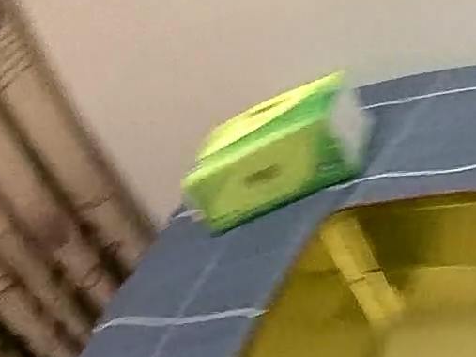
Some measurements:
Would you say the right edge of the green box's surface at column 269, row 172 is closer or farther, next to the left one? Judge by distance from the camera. Closer
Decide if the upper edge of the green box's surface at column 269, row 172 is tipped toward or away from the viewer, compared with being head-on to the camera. Toward
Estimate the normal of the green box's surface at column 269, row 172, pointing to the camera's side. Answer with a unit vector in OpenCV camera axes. x=-0.25, y=0.51, z=-0.82
